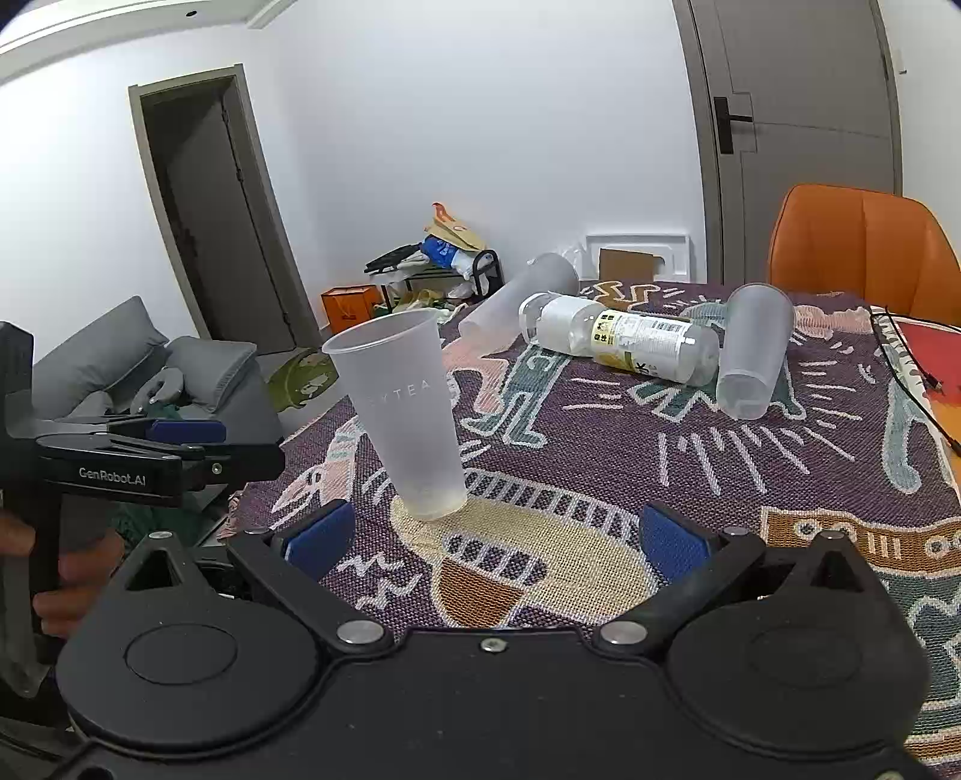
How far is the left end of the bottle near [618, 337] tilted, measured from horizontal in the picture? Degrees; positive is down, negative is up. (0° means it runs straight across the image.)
-14
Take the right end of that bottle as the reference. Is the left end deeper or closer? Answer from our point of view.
deeper
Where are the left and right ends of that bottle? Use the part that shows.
[518, 314] and [718, 363]
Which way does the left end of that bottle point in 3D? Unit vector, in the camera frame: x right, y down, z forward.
[-0.68, -0.27, 0.68]
